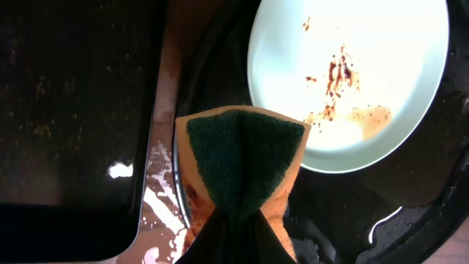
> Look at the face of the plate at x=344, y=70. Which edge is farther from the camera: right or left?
the right edge
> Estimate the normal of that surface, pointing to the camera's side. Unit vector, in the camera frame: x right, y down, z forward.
[0.23, 0.29, -0.93]
